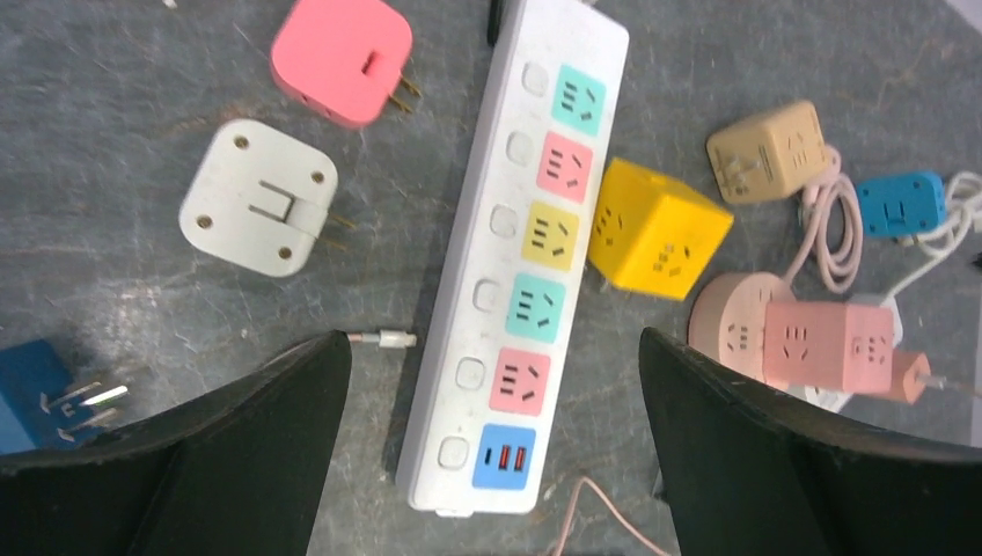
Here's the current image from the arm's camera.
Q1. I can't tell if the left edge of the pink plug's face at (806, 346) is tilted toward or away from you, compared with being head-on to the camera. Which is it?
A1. away from me

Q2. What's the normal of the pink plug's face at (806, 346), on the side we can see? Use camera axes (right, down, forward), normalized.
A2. (-0.85, -0.12, -0.51)

